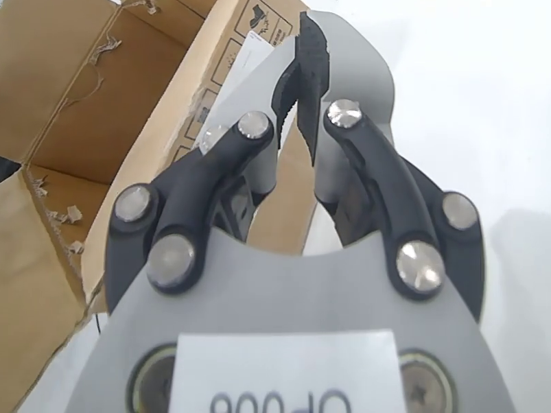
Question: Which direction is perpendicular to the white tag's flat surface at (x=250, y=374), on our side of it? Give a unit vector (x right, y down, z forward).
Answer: (-0.04, -0.46, -0.89)

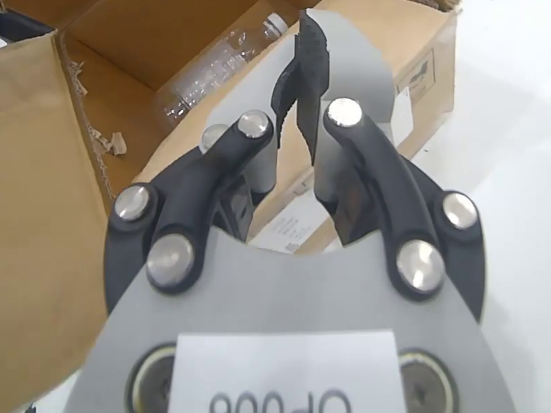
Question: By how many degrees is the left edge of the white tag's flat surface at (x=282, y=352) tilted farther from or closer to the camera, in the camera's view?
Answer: 1 degree farther

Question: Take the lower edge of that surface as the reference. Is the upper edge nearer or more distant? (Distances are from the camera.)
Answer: more distant

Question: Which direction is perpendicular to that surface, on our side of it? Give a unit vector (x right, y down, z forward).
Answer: (-0.02, -0.57, -0.82)

